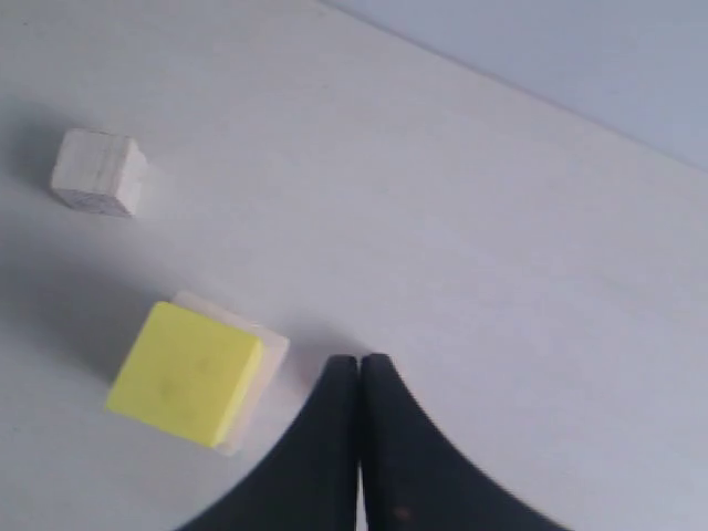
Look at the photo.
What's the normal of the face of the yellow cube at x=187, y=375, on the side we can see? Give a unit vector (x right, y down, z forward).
(-0.03, -0.28, -0.96)
